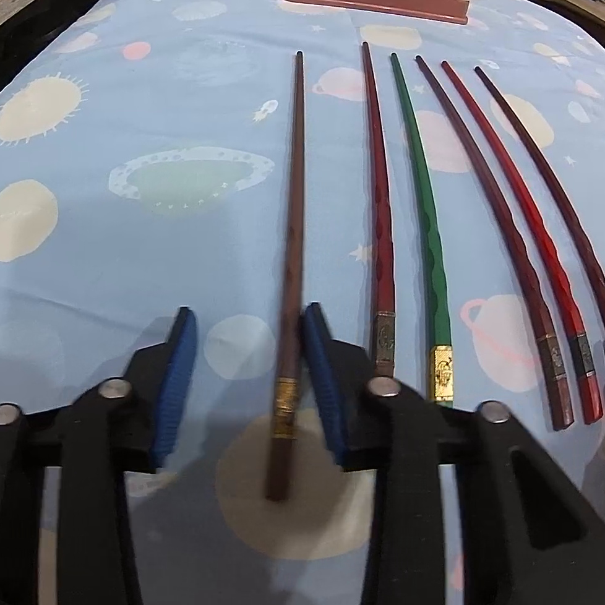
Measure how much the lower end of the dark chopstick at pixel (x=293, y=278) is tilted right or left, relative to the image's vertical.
left by 3°
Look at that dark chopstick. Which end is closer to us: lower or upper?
lower
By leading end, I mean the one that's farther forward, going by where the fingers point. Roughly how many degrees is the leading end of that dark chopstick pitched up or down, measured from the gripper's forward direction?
up by 38°
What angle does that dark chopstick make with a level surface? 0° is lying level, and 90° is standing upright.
0°
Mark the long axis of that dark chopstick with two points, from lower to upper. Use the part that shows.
(x=275, y=501) and (x=298, y=51)
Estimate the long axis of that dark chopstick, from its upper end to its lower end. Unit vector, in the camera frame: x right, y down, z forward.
(-0.03, 0.91, -0.41)
